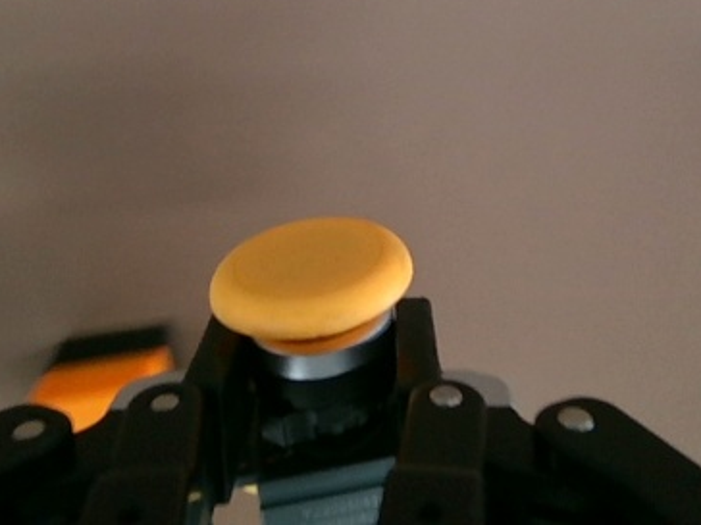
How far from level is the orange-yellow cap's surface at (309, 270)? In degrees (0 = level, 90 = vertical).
87 degrees.

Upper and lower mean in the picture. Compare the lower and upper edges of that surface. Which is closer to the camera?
The lower edge.

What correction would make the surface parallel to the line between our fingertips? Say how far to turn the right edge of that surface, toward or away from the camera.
Turn it 3 degrees away from the camera.

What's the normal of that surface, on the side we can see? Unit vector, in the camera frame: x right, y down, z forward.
(-0.07, -0.84, -0.55)

